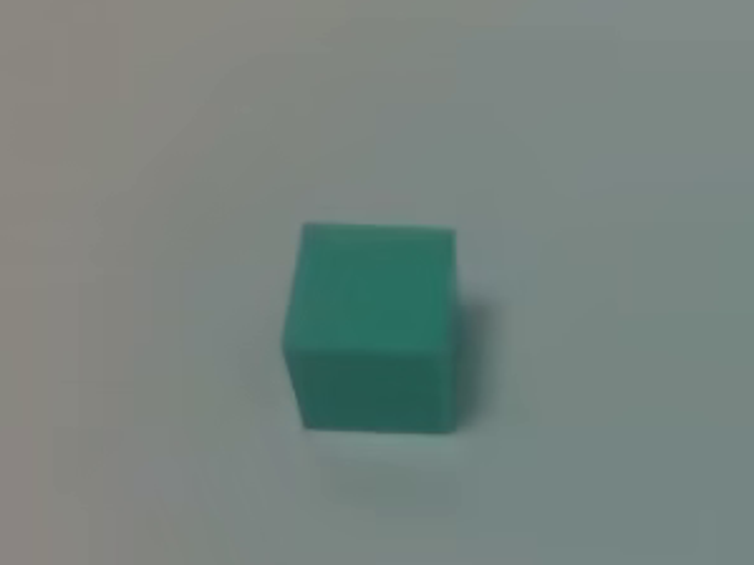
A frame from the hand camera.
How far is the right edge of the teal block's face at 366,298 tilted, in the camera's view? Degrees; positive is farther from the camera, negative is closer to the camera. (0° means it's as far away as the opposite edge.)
-6
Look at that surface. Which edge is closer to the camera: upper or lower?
the lower edge
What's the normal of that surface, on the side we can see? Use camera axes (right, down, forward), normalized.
x=-0.08, y=-0.58, z=-0.81
